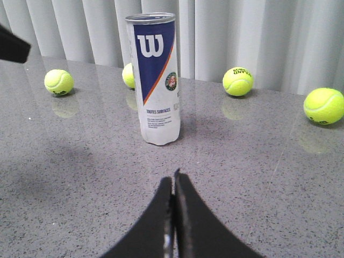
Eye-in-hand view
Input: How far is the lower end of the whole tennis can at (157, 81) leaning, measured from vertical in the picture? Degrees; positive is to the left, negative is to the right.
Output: -5
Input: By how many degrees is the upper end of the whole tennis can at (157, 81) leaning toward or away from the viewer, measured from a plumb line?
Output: Toward the viewer by 3 degrees.
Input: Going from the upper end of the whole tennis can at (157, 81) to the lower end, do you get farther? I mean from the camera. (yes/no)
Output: Yes.
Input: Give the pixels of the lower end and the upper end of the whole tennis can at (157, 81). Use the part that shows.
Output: (162, 144) and (150, 13)
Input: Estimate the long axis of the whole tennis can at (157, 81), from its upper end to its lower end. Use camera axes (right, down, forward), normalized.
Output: [0.05, 0.83, 0.56]
